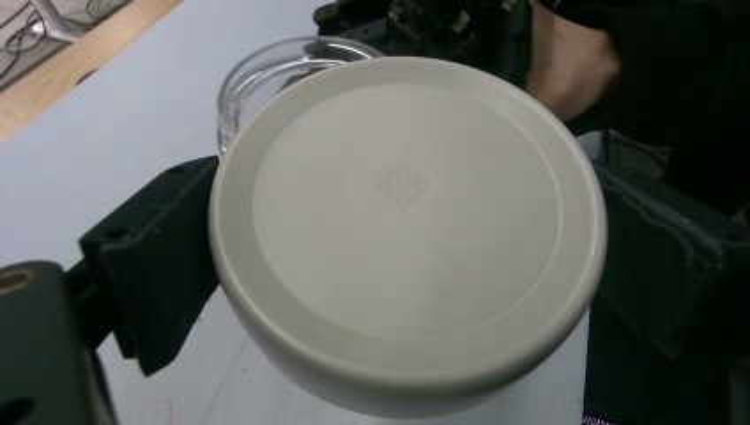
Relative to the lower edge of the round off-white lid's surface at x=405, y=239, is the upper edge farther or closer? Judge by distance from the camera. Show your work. Normal (right, down, forward): (-0.01, -0.47, -0.88)
Result: farther
